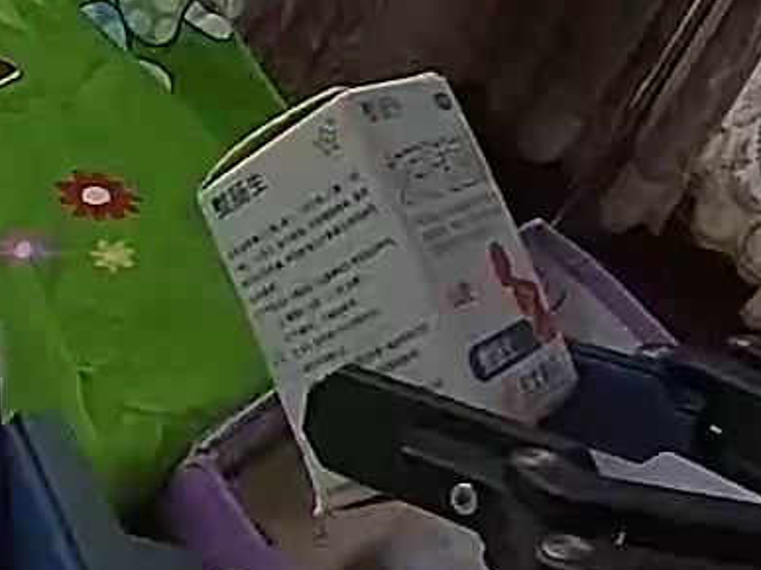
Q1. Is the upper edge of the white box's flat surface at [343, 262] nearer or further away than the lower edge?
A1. Nearer.

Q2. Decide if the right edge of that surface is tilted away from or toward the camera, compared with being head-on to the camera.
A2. Toward.

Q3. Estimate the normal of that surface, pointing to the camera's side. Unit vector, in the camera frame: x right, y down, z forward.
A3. (-0.44, 0.20, -0.88)

